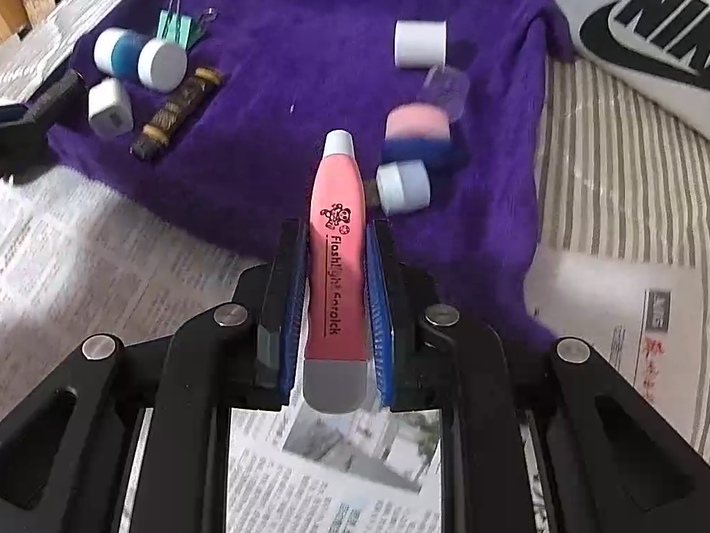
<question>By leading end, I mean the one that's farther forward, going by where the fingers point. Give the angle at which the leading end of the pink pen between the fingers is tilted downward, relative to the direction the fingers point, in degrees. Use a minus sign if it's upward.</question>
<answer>-35</answer>
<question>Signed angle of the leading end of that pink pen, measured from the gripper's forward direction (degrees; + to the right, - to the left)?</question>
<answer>1</answer>
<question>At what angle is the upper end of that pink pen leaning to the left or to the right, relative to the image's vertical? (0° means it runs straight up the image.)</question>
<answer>1° right</answer>
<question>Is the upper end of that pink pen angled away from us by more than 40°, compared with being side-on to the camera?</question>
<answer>no</answer>
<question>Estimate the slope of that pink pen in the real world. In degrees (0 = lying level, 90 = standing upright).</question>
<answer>1°</answer>
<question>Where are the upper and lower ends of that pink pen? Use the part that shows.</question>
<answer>(x=339, y=130) and (x=336, y=413)</answer>
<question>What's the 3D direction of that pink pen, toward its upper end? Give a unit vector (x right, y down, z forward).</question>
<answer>x=-0.01, y=-0.94, z=0.35</answer>
